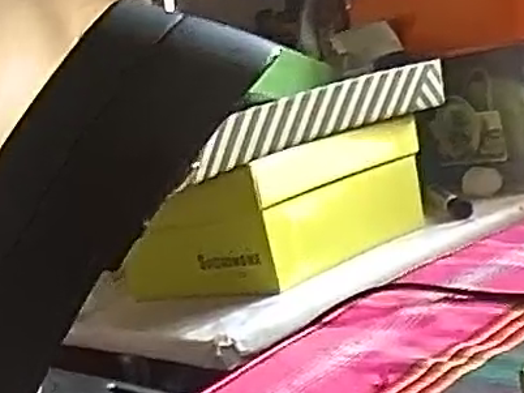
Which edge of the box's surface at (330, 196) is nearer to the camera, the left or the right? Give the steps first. Normal (right, down, forward): (0.52, -0.03, -0.86)
Result: left
